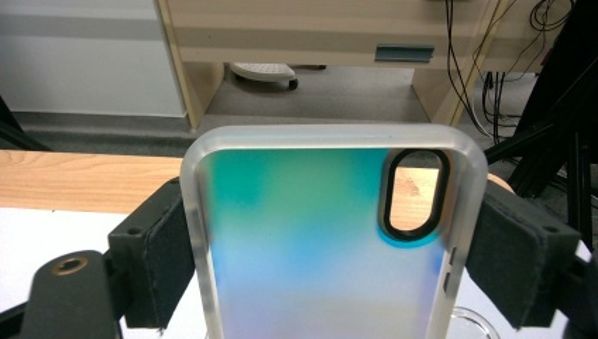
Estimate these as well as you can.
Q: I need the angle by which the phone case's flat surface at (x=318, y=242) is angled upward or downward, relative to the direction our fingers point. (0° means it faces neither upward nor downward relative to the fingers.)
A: Down by 4°
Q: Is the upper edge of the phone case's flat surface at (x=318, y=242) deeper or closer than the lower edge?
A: Closer
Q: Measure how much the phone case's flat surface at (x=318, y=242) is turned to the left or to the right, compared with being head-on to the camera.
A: Right by 3°
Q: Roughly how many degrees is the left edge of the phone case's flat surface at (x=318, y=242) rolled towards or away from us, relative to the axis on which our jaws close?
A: Away by 1°
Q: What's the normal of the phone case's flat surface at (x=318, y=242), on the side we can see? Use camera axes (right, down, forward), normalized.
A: x=-0.01, y=0.38, z=-0.93
